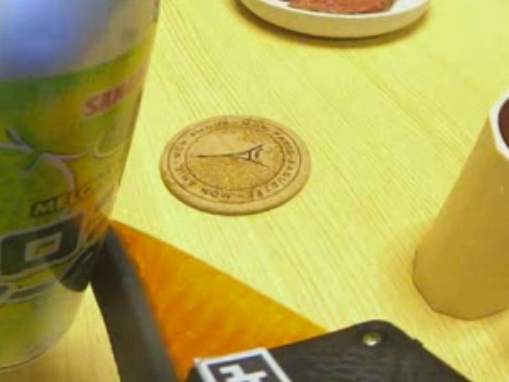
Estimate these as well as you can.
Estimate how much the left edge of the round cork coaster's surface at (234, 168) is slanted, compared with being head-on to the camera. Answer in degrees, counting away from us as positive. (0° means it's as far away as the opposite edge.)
-7
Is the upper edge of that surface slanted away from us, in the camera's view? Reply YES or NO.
YES
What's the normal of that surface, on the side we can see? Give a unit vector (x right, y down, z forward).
x=0.12, y=-0.64, z=-0.76
